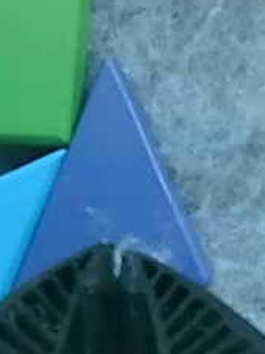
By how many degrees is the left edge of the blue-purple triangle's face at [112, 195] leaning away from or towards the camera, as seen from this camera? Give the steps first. Normal (right, down, forward): x=-0.18, y=-0.08, z=-0.98
Result: 12 degrees away from the camera
